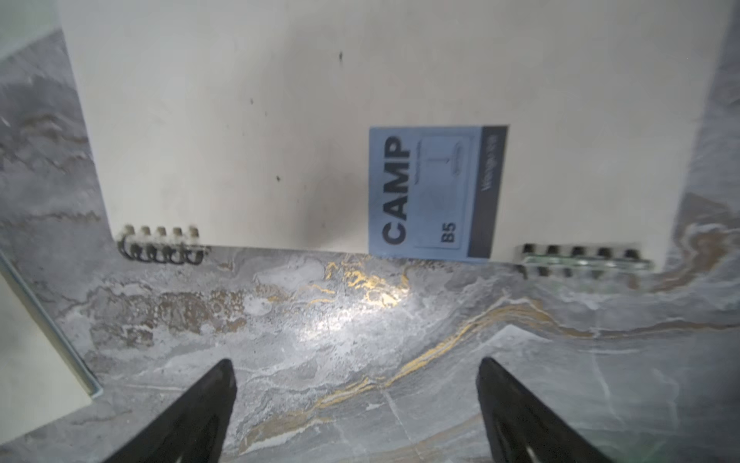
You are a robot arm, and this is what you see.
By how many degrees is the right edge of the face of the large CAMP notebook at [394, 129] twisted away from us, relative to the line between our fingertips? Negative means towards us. -8
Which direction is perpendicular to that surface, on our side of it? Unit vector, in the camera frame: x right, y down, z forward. x=-0.10, y=0.26, z=-0.96
